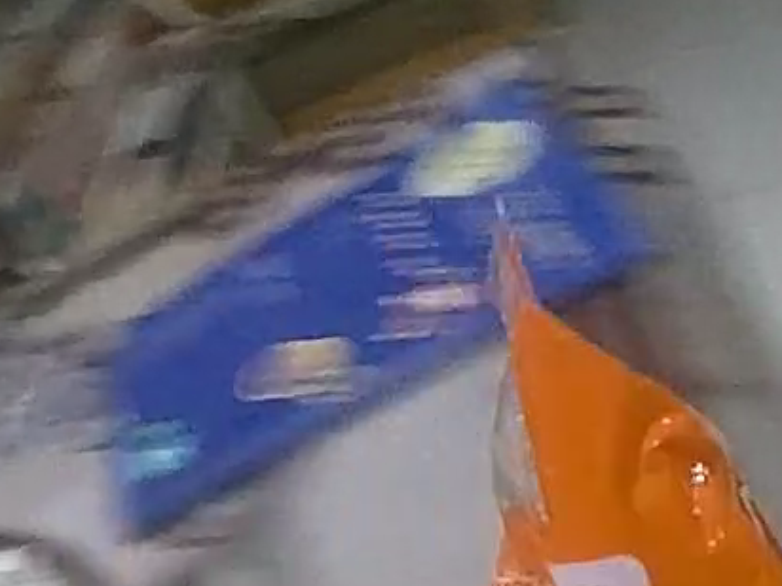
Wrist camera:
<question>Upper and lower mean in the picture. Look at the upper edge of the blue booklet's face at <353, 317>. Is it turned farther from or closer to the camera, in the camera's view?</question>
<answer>farther</answer>
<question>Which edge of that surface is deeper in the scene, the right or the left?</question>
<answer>left</answer>
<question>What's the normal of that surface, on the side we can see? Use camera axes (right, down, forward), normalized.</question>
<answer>[-0.43, -0.73, -0.53]</answer>
